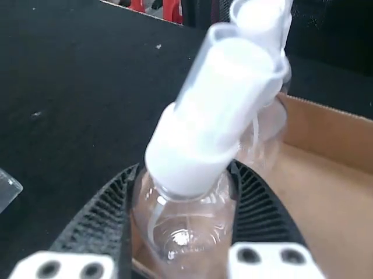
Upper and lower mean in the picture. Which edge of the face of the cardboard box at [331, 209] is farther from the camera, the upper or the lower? Upper
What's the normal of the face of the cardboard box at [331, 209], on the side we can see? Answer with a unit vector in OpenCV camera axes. [-0.08, -0.60, -0.80]
